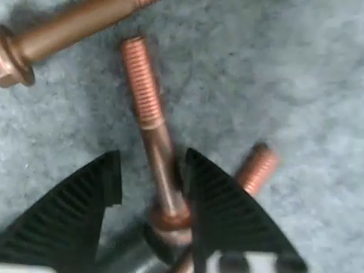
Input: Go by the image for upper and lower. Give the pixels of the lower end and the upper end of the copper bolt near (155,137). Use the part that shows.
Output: (178,245) and (133,38)
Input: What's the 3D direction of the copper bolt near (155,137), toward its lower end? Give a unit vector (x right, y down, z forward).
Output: x=0.17, y=0.91, z=0.37
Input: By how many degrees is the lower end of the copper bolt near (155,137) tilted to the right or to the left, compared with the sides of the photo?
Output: 12° to the right
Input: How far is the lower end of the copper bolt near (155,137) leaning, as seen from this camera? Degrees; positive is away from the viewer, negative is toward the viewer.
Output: 23
